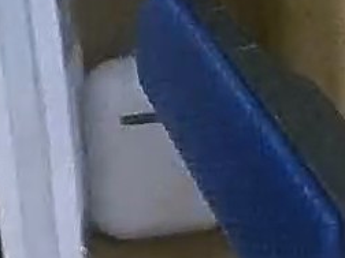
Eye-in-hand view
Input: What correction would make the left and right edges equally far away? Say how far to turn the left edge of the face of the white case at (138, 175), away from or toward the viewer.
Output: turn it away from the viewer by 1°
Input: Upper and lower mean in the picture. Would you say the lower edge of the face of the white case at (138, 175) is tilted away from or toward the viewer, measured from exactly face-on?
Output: away from the viewer
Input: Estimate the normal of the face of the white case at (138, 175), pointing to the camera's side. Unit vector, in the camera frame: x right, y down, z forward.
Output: [0.05, 0.21, -0.98]
